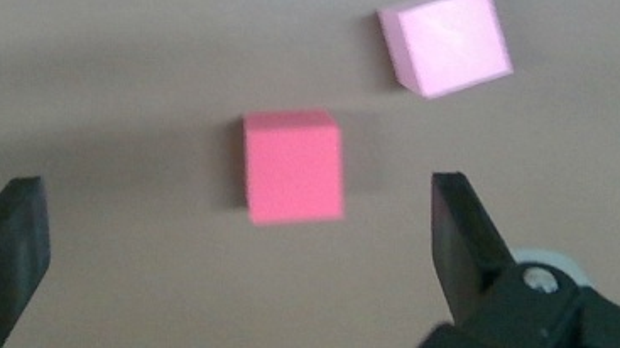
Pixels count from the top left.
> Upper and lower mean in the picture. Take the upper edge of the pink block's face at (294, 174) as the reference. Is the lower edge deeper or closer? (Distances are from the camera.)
deeper
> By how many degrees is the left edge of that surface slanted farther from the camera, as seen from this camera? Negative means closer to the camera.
-7
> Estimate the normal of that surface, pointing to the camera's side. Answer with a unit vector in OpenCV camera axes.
(0.13, 0.29, -0.95)
